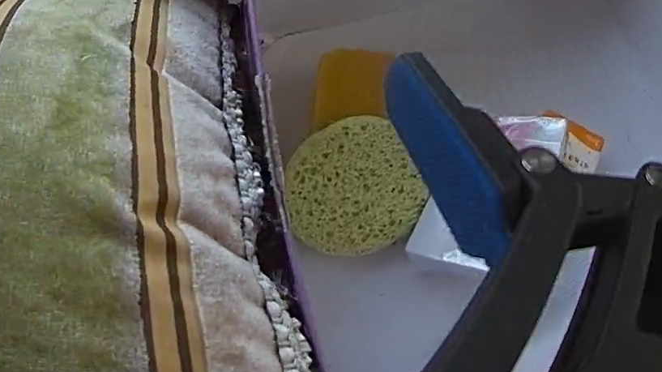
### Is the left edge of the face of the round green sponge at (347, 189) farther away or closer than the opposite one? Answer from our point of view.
closer

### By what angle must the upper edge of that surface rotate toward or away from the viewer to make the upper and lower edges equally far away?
turn it 15° away from the viewer

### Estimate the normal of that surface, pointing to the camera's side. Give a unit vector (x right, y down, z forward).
x=0.17, y=0.25, z=-0.95

